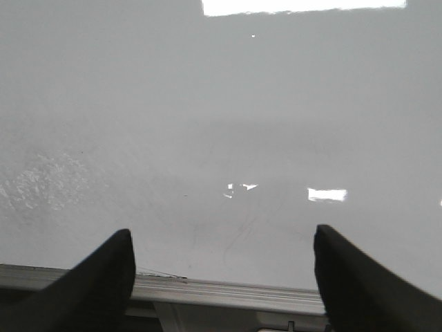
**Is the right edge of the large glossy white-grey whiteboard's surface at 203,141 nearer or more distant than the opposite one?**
Nearer.

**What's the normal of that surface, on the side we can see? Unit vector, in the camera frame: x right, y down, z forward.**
x=-0.17, y=0.03, z=-0.99

